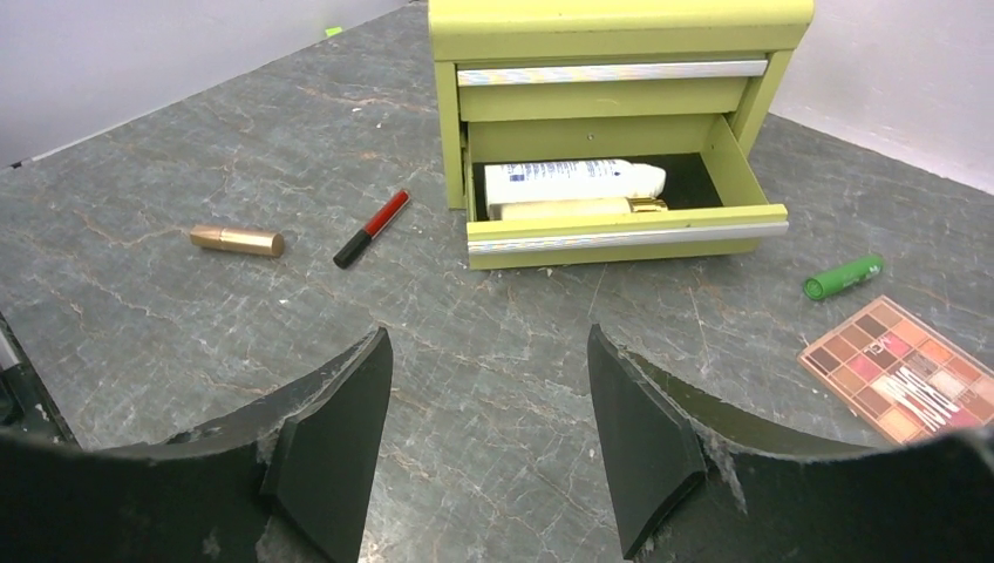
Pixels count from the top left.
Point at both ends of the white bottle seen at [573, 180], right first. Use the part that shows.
[665, 178] and [485, 183]
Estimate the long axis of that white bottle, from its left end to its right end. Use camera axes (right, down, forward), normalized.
[1.00, -0.04, 0.07]
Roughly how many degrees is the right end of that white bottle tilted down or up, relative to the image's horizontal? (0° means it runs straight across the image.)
2 degrees up.
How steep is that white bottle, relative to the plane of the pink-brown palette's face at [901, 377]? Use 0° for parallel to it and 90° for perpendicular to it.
2 degrees.
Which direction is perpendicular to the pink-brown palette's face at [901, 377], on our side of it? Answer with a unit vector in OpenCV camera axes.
[-0.01, -0.64, -0.77]
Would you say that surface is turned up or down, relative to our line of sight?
Up.
